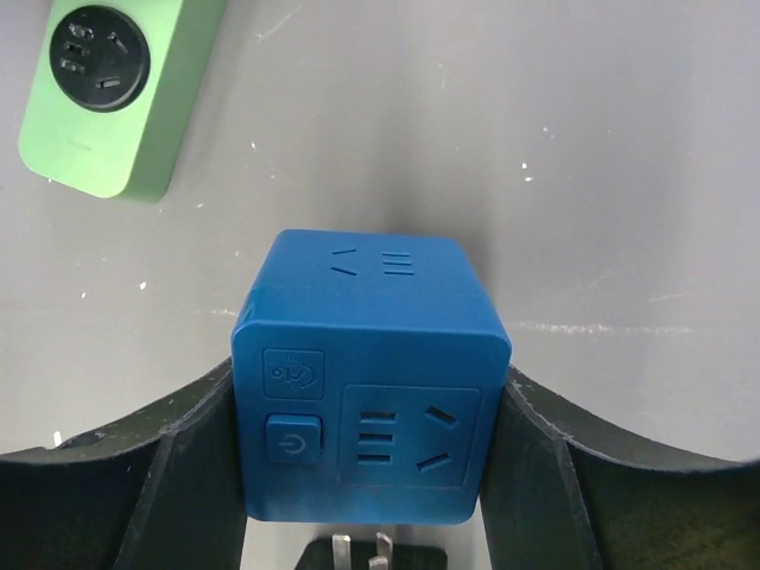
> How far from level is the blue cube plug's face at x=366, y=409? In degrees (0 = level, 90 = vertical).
23 degrees
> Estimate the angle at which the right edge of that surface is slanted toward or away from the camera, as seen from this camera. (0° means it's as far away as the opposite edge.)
0 degrees
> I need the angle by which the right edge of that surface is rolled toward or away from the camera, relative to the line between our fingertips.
away by 1 degree
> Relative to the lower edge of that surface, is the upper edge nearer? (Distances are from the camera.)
yes
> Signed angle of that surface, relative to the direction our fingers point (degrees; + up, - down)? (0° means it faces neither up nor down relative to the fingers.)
27
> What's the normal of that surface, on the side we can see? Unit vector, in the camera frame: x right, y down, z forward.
(0.02, 0.39, -0.92)
